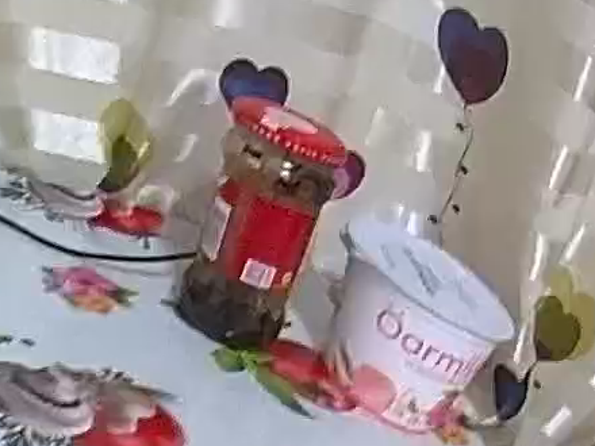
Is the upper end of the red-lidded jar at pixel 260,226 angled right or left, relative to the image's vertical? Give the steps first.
Ends: upper 295,111; lower 220,341
Result: right
